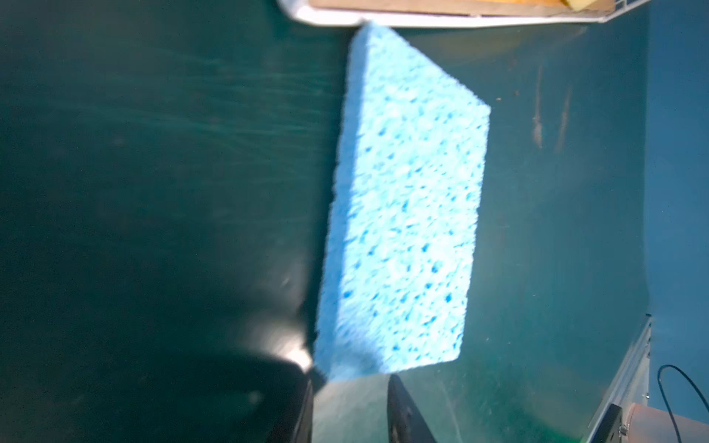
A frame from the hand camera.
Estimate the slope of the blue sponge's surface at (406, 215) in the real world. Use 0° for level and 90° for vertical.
1°.
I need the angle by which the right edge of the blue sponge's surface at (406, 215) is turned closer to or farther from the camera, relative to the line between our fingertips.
Farther by 30°.
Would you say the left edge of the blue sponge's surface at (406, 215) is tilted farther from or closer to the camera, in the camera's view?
Closer.
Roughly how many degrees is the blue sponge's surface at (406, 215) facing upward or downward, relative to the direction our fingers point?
Up by 21°.
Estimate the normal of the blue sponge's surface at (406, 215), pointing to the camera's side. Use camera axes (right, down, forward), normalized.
[0.53, 0.02, -0.85]
